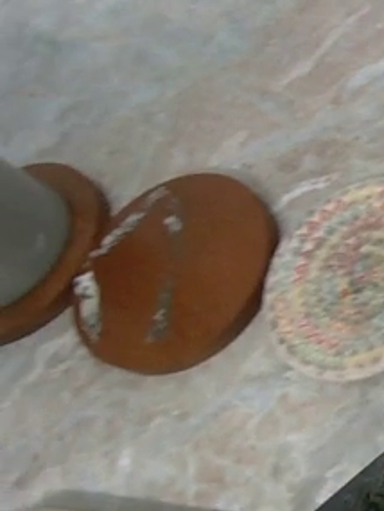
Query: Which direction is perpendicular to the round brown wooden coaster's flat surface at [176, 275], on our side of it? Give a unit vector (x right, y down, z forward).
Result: (-0.58, -0.42, -0.70)
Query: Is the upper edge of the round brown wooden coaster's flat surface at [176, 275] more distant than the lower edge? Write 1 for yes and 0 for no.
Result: 1
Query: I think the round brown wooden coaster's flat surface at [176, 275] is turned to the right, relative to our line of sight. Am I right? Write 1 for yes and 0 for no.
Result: 0
